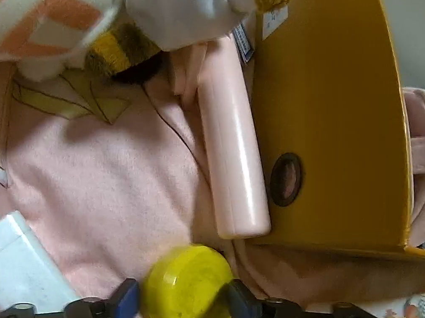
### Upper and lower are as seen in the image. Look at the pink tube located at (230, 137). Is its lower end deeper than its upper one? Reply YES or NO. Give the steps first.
Ends: lower (243, 237); upper (214, 37)
Axis, upper to lower (right, down, forward): [0.11, 0.96, -0.25]
Result: NO

